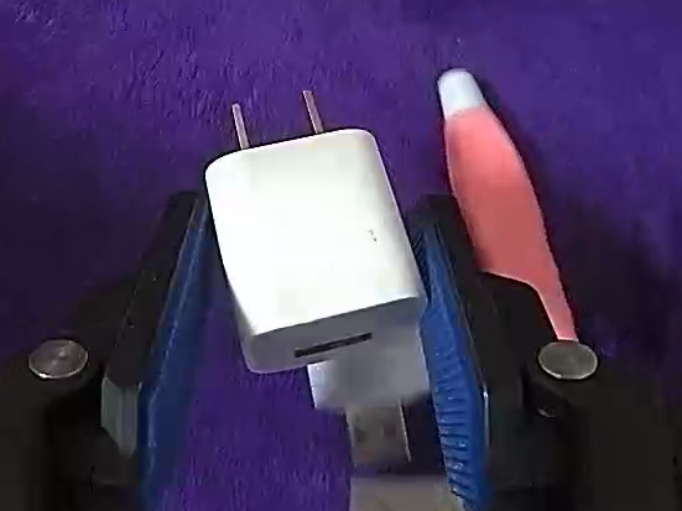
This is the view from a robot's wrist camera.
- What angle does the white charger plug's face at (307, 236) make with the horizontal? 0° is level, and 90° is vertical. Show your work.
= Normal (right, down, forward): x=0.00, y=-0.23, z=-0.97
Up: x=0.03, y=-0.31, z=-0.95
Result: 5°
